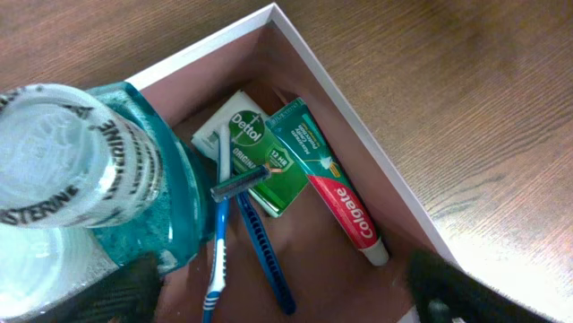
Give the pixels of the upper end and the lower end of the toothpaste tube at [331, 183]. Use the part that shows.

[283, 108] and [383, 264]

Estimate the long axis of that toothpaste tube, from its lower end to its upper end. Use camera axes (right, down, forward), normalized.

(-0.55, -0.83, -0.13)

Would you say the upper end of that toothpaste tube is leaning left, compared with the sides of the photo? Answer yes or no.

Yes

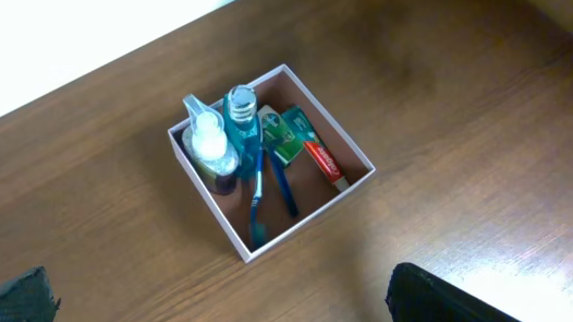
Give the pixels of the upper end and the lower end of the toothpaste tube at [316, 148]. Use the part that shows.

[289, 109] and [344, 189]

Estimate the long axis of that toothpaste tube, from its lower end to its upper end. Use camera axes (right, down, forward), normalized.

(-0.56, -0.83, 0.04)

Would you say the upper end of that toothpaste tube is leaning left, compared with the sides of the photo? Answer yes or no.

Yes

